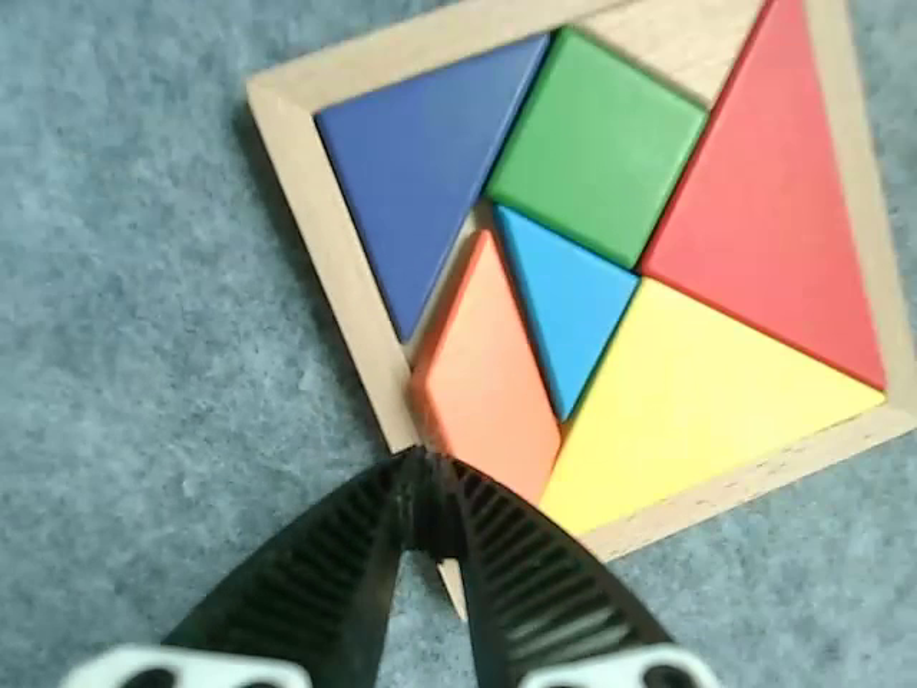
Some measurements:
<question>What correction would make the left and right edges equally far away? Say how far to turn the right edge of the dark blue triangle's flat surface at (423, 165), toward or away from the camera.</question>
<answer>turn it toward the camera by 4 degrees</answer>
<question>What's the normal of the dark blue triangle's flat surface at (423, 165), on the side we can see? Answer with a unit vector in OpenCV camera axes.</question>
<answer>[0.13, 0.15, -0.98]</answer>
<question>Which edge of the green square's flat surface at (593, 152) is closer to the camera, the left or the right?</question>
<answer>left</answer>
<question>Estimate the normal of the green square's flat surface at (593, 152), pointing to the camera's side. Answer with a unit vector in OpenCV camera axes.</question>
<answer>[0.13, 0.15, -0.98]</answer>
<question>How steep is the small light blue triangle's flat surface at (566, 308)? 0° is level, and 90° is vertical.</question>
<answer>0 degrees</answer>
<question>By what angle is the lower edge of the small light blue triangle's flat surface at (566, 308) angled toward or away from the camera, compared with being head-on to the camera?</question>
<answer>away by 5 degrees</answer>
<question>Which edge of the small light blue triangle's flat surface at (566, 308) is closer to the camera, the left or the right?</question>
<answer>left</answer>
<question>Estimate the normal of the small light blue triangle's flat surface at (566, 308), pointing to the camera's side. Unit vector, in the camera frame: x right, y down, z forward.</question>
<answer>[0.13, 0.14, -0.98]</answer>
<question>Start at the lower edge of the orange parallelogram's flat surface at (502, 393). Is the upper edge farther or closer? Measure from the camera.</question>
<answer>closer</answer>
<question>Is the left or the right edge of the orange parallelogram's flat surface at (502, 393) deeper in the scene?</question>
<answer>right</answer>
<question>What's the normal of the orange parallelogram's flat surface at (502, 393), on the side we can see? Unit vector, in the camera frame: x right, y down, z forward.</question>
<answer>[0.22, 0.12, -0.97]</answer>
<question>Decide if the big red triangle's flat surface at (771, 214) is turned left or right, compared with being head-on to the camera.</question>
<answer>right</answer>
